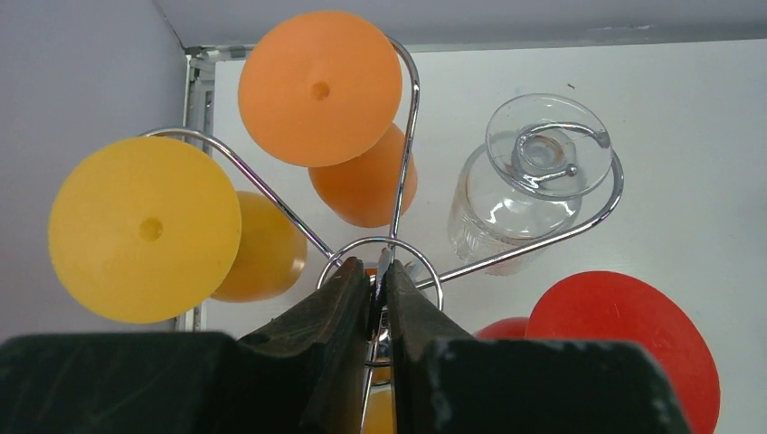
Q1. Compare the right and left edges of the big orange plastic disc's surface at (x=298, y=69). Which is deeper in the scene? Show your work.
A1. Normal (right, down, forward): x=-0.10, y=-0.31, z=-0.95
Result: left

